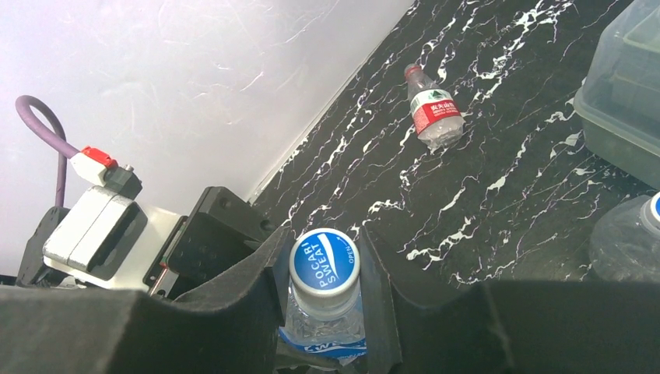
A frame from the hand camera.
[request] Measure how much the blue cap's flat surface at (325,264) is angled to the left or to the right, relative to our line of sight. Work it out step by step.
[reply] Normal (right, down, forward): x=0.00, y=-0.37, z=-0.93
Result: to the left by 1 deg
